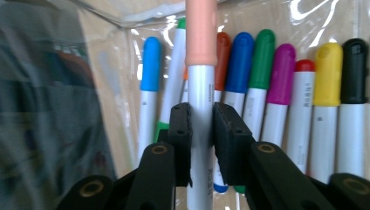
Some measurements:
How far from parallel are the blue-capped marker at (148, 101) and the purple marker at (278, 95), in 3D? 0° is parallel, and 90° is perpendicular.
2 deg
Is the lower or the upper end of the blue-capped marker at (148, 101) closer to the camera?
Upper
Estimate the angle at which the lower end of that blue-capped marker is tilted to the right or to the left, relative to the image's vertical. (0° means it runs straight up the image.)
Left by 5 deg
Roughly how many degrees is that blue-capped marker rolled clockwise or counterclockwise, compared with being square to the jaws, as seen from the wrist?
CW by 6 deg
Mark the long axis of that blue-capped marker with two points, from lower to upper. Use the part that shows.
(143, 165) and (153, 37)
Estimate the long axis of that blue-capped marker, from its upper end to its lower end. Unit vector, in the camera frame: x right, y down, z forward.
(-0.11, 0.98, 0.14)
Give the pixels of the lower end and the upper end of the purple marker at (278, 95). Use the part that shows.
(270, 143) and (287, 44)
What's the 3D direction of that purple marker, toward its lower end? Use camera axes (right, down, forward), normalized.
(-0.12, 0.99, 0.10)
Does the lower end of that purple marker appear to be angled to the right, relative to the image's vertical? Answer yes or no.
No
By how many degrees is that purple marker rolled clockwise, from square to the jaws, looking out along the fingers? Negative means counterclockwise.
7
